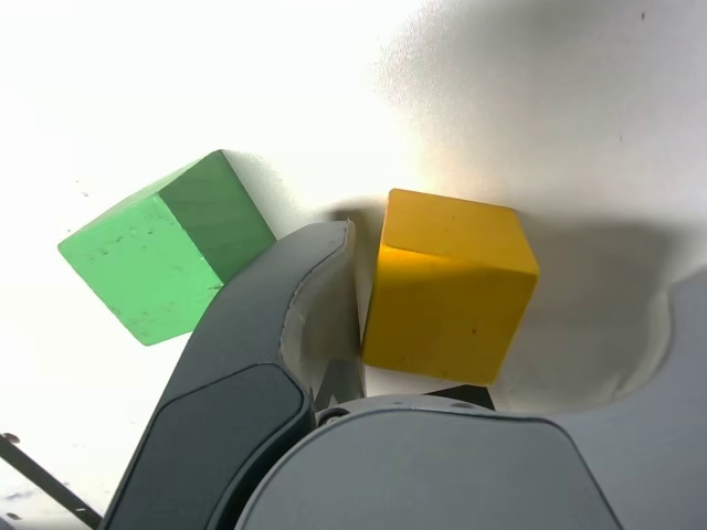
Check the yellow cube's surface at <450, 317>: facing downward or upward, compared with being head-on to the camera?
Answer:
down
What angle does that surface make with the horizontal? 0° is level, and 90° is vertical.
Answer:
4°
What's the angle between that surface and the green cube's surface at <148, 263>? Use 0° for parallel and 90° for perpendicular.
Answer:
4°
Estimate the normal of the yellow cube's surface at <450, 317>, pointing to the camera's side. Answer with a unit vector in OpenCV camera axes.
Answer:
x=-0.18, y=0.47, z=-0.86
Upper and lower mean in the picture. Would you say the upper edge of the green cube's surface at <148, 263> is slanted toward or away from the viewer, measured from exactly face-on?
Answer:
toward
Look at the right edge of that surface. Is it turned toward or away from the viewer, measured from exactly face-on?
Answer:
toward
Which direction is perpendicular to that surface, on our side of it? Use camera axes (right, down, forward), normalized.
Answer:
x=-0.13, y=0.50, z=-0.86
